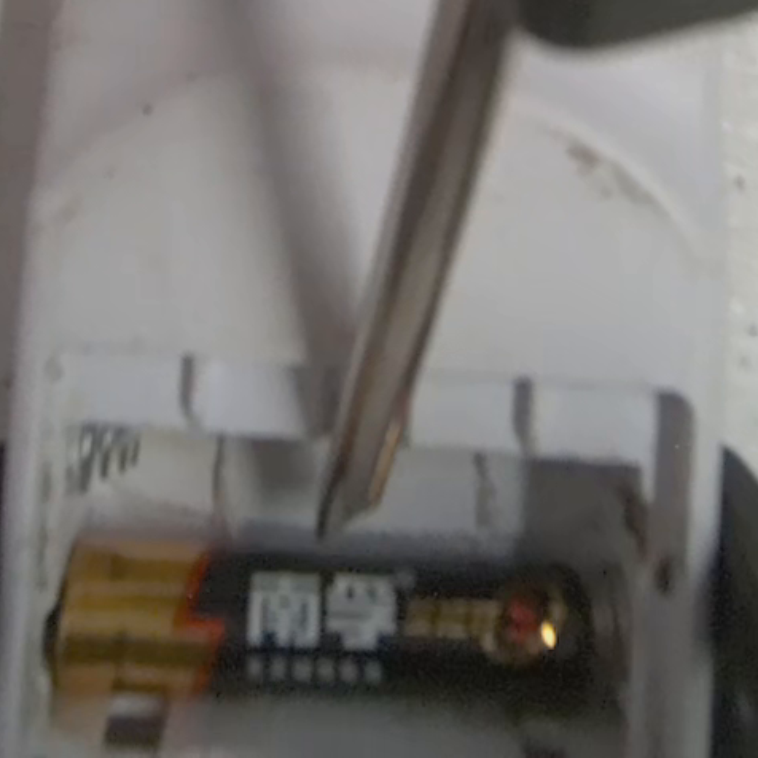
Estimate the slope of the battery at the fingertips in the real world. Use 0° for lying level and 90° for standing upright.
0 degrees.
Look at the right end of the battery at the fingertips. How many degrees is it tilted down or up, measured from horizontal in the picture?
Down by 4 degrees.
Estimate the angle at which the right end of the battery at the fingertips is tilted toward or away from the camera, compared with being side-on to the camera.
Away from the camera by 1 degree.
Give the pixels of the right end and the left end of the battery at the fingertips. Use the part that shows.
(603, 645) and (48, 610)
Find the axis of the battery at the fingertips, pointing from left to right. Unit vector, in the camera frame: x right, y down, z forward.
[1.00, 0.04, 0.06]
